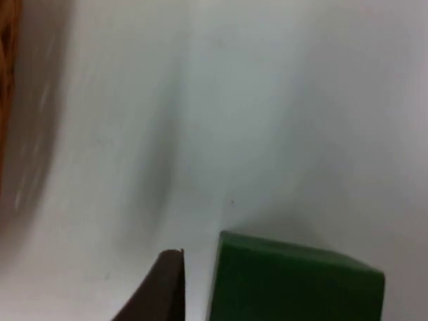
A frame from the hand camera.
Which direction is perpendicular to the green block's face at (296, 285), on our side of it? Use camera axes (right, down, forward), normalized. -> (-0.03, -0.22, -0.98)
